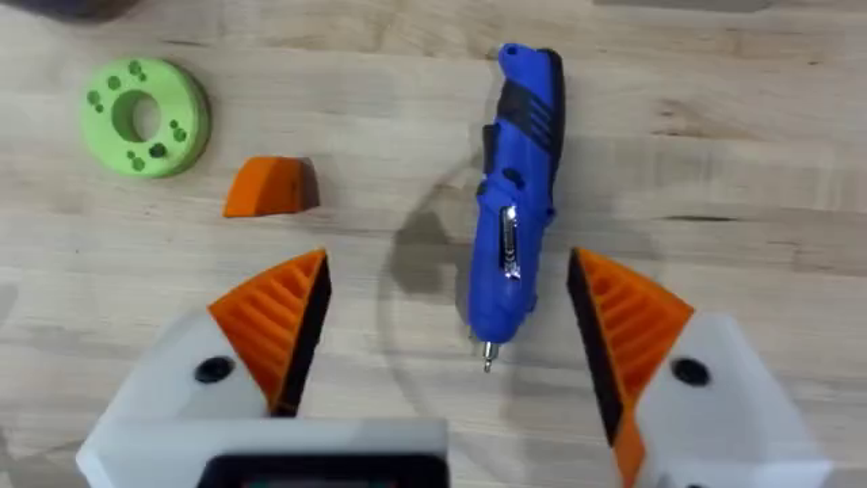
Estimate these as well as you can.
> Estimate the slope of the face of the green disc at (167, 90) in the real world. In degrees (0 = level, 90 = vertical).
1°.
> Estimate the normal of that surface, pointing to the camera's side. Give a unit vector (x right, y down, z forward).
x=-0.07, y=0.10, z=-0.99
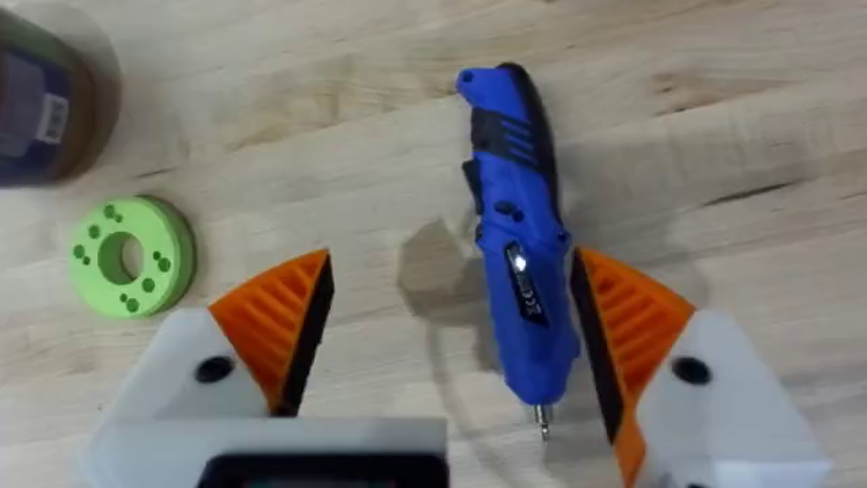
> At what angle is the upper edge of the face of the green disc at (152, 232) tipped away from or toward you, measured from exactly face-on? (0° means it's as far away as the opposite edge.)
0°.
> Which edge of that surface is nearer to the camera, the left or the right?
Right.
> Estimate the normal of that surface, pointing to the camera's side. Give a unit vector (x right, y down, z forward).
x=-0.17, y=0.02, z=-0.98
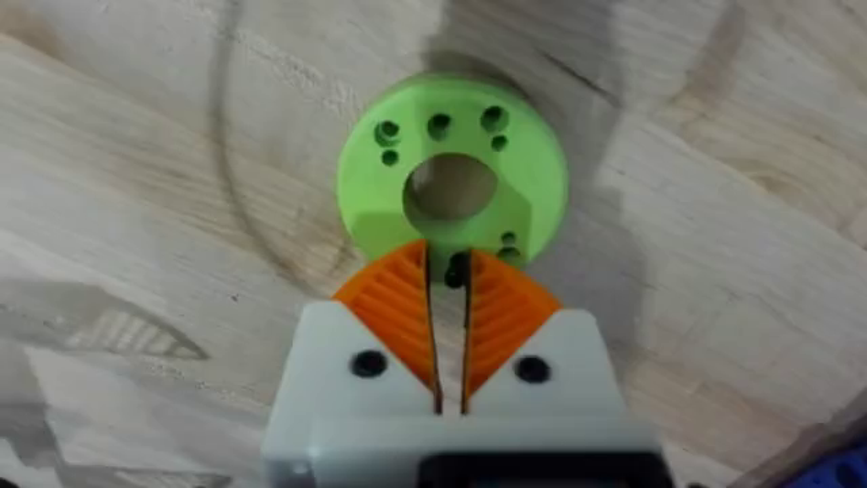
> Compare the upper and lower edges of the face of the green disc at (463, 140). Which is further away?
Lower.
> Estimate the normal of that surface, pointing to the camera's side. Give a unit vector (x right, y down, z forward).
x=-0.03, y=0.50, z=-0.87
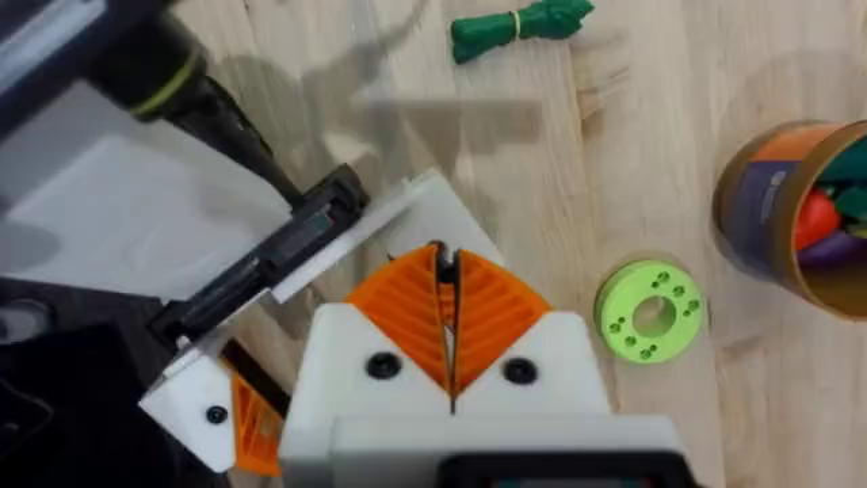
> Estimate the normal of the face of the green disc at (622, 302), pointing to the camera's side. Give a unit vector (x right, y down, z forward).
x=0.06, y=0.24, z=-0.97
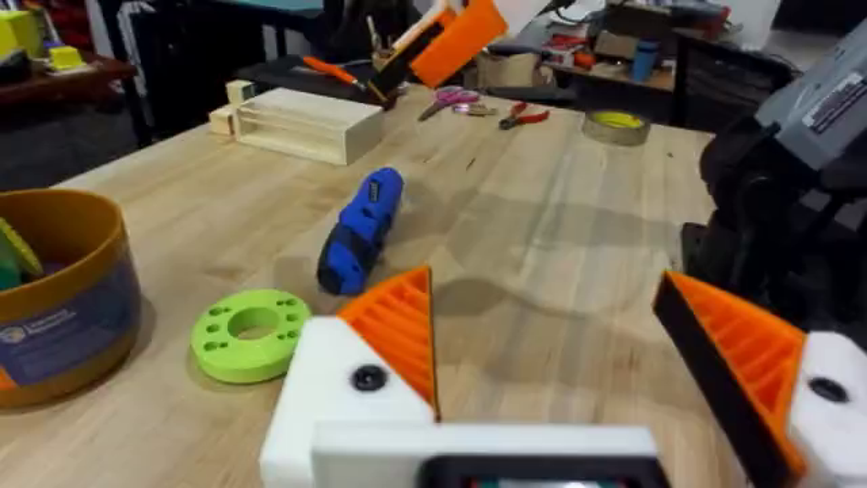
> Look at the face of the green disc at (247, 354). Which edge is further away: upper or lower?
Upper.
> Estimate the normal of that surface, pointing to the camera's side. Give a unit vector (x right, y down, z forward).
x=0.06, y=-0.84, z=-0.54
